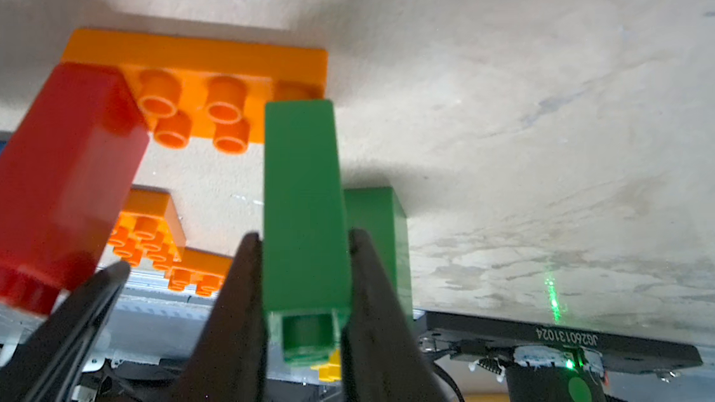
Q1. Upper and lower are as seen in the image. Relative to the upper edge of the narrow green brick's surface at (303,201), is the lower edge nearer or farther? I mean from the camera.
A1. Nearer.

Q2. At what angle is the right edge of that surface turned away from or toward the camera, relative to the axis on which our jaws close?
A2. Away by 1 deg.

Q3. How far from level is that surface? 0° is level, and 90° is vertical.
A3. 87 deg.

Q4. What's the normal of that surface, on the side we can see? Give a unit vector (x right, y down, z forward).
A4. (0.13, -0.30, -0.94)

